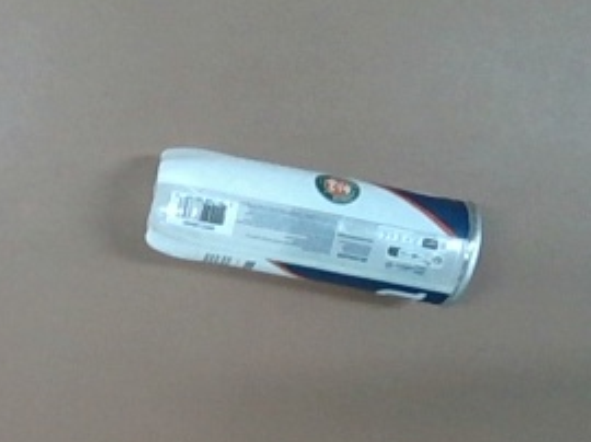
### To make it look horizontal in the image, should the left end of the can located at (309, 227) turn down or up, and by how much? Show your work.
Ends: left (153, 193); right (476, 263)
Result: turn it down by 12°

